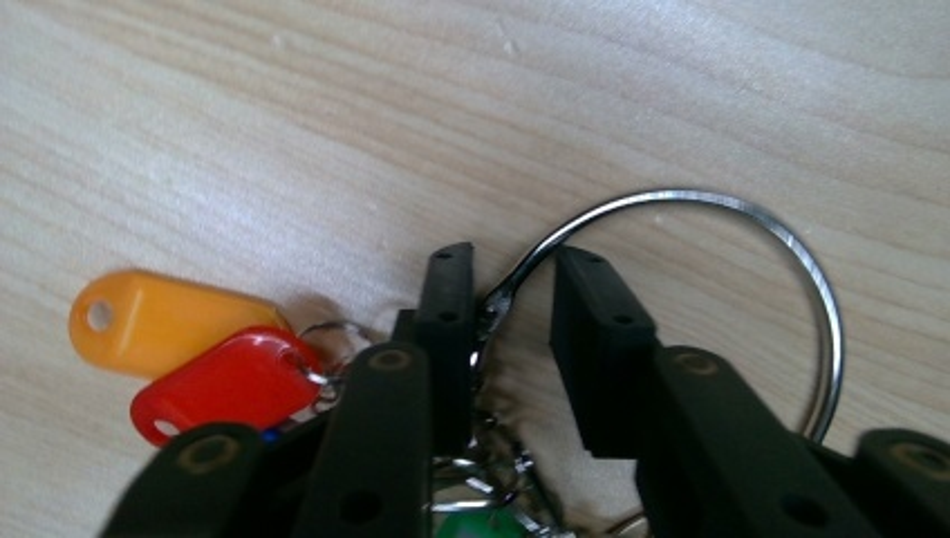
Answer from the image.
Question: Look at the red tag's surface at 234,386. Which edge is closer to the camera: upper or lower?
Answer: The upper edge

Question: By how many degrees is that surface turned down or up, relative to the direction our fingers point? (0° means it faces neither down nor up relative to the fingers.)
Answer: Down by 2°

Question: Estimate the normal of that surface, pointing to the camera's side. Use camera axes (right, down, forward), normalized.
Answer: (-0.06, 0.34, -0.94)

